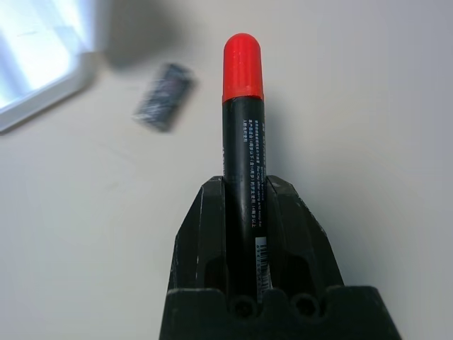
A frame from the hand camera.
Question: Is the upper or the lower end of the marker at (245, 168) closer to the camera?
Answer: lower

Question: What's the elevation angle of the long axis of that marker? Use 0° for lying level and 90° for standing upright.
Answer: 0 deg

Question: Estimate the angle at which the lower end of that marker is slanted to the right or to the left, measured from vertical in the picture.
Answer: right by 2 deg

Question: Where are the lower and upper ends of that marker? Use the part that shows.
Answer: (250, 302) and (239, 33)

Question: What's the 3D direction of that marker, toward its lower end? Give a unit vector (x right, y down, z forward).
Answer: x=0.03, y=0.99, z=-0.13

